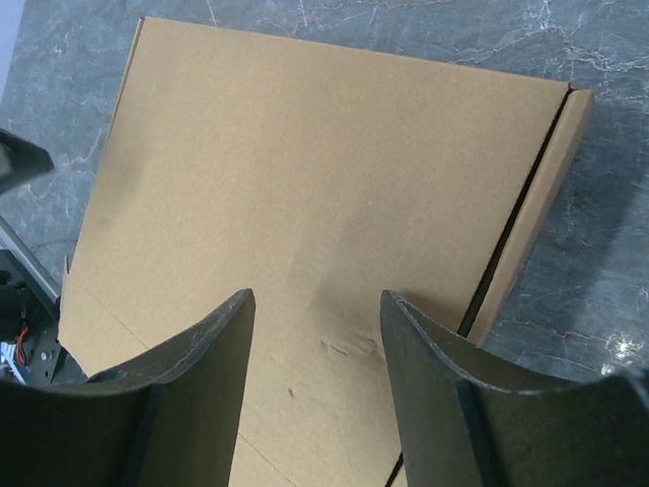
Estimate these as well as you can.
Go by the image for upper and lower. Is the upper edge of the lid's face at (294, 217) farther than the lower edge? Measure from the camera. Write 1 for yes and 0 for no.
1

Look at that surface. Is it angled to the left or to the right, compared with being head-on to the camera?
to the left

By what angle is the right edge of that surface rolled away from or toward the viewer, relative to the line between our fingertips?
32° toward the viewer

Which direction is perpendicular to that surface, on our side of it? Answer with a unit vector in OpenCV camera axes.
(-0.52, -0.08, -0.85)

